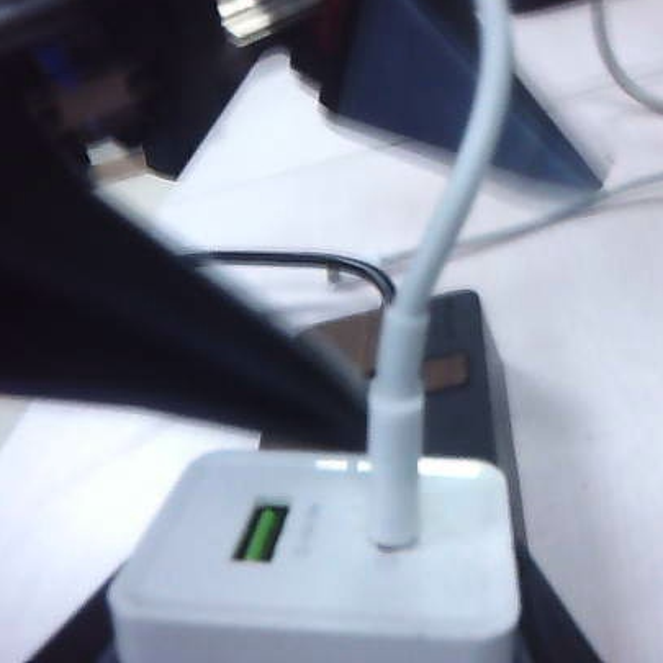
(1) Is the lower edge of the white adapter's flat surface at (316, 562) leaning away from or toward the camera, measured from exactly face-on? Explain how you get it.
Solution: Normal (right, down, forward): x=-0.05, y=-0.89, z=-0.46
Result: Toward
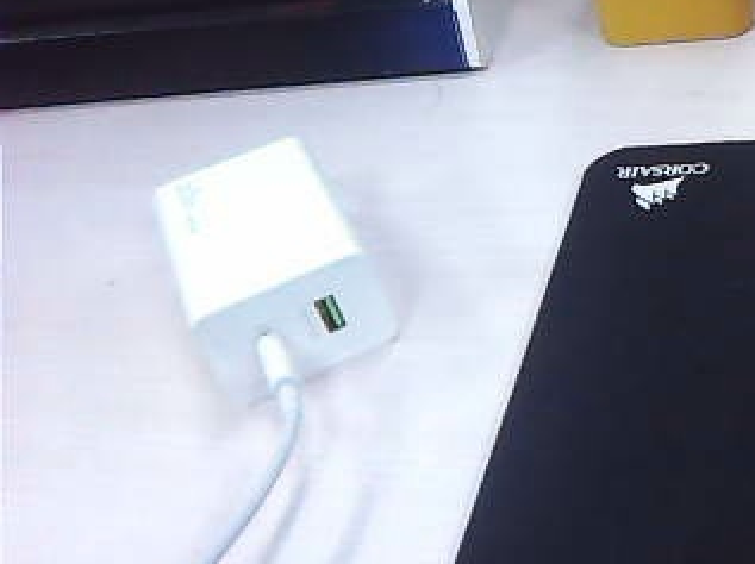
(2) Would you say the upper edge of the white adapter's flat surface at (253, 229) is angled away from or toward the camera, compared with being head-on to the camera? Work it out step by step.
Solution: Normal (right, down, forward): x=-0.32, y=-0.73, z=-0.61
Result: Away
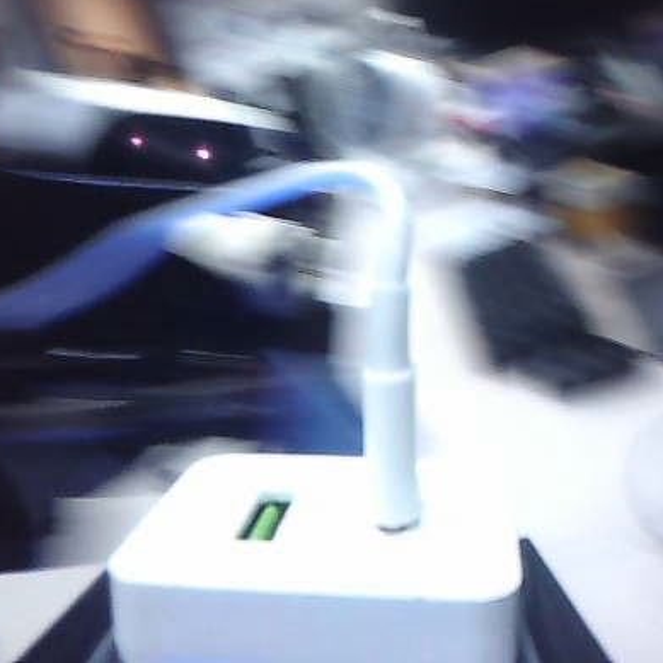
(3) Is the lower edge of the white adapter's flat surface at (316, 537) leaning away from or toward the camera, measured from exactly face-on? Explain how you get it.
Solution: Normal (right, down, forward): x=-0.04, y=-0.93, z=-0.37
Result: Toward
